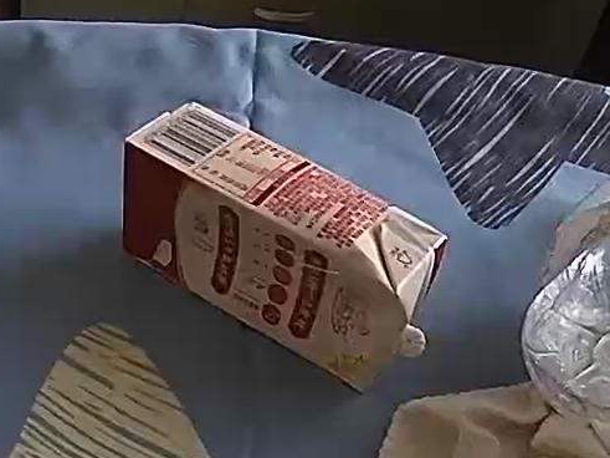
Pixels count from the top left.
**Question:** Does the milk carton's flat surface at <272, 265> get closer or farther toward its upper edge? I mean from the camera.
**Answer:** closer

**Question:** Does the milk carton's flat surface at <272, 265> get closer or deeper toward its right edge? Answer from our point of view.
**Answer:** closer

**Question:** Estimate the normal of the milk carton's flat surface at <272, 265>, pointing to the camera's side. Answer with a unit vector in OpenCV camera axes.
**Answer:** x=-0.52, y=0.49, z=-0.70

